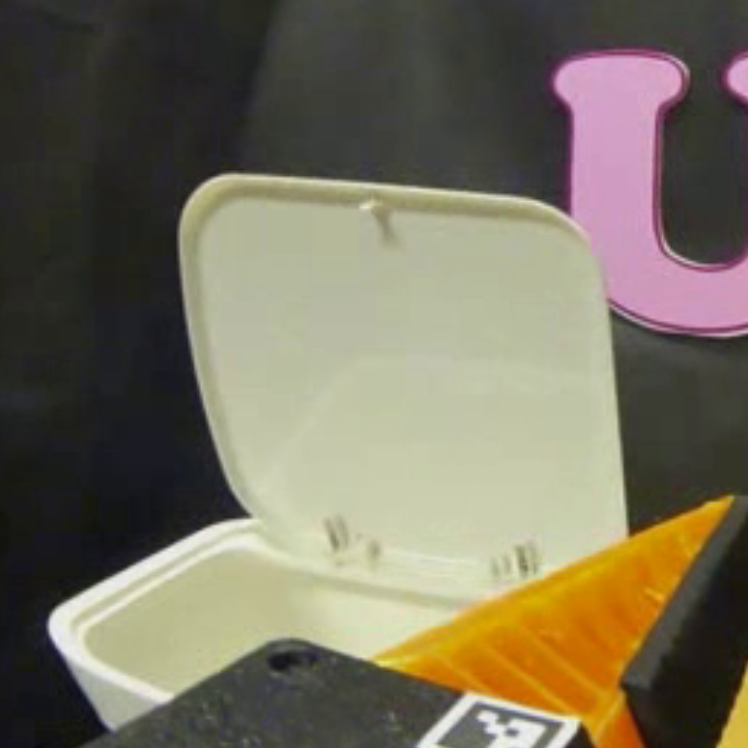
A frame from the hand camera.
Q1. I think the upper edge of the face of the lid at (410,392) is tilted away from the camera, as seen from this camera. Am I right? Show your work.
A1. Normal (right, down, forward): [-0.39, 0.34, -0.86]
Result: no

